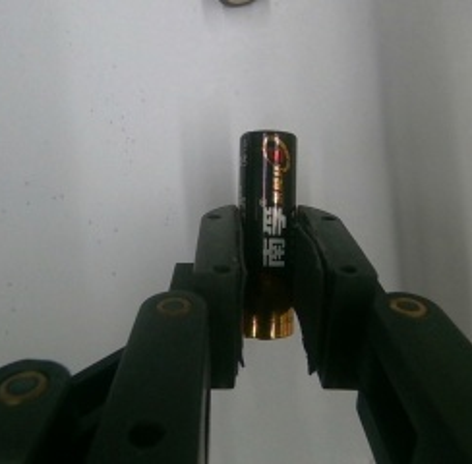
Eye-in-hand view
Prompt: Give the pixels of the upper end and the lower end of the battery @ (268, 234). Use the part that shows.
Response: (269, 130) and (268, 339)

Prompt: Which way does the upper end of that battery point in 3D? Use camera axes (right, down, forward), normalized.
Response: [0.00, -1.00, -0.07]

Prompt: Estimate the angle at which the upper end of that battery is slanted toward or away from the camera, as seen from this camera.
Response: Toward the camera by 5 deg.

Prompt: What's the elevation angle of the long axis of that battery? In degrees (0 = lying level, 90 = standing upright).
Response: 1 deg.

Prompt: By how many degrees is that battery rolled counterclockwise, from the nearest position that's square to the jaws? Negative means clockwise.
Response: 0

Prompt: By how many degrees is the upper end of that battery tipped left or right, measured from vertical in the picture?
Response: 0 deg.

